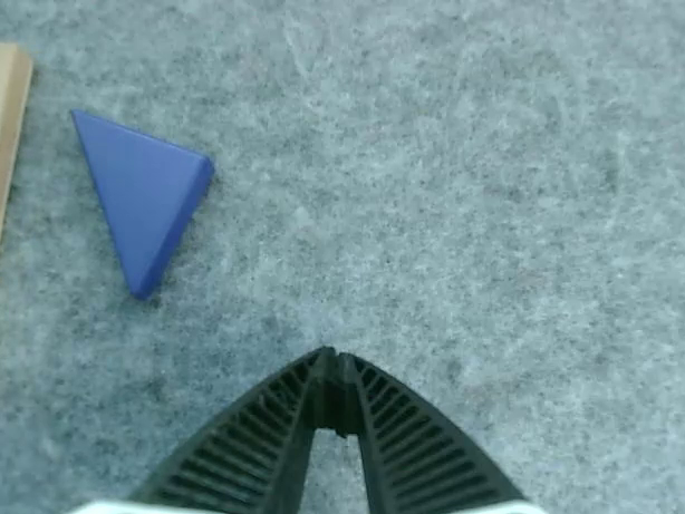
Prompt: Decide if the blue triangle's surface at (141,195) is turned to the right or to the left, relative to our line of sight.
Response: to the left

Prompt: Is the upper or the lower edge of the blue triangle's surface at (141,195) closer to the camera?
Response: the lower edge

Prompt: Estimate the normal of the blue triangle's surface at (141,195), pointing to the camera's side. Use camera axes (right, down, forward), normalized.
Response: x=-0.09, y=-0.26, z=-0.96

